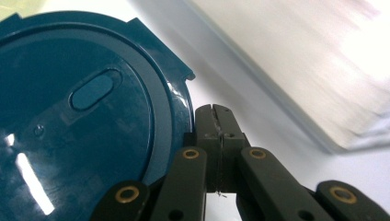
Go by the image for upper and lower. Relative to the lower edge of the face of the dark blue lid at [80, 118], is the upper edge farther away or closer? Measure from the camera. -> Farther away
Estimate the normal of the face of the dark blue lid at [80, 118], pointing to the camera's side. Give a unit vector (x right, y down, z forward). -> x=-0.01, y=-0.22, z=-0.98
